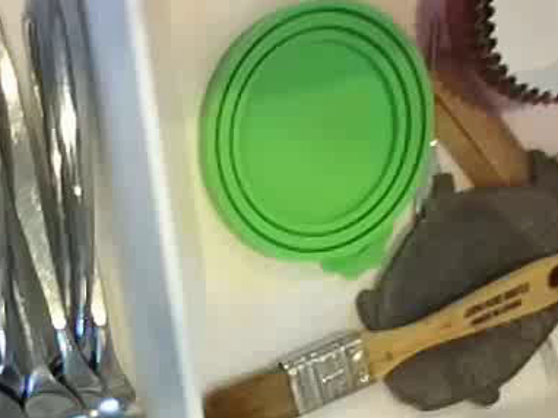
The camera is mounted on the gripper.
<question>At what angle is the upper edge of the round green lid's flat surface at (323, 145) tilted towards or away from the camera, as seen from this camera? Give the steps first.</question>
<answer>Normal (right, down, forward): x=0.43, y=0.06, z=-0.90
Result: towards the camera by 1°</answer>
